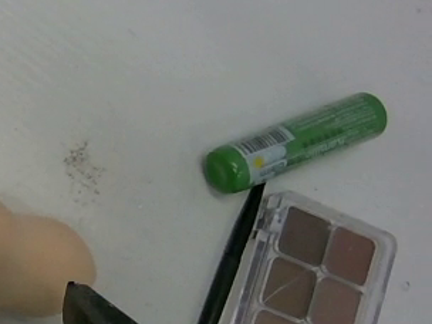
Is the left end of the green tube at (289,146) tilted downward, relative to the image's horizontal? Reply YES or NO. YES
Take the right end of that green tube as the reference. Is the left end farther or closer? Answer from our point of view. Closer.
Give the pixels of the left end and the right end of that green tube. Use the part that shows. (207,180) and (384,106)
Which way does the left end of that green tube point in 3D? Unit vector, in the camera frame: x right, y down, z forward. x=-0.78, y=0.33, z=-0.53
